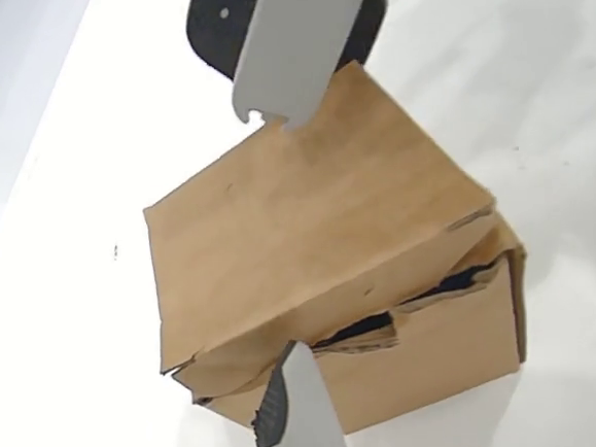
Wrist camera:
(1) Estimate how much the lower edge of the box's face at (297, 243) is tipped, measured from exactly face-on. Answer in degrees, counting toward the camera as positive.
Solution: 36
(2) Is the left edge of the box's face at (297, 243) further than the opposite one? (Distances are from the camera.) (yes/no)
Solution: yes
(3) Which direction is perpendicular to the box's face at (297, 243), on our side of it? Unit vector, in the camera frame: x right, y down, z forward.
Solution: [-0.39, -0.56, -0.73]
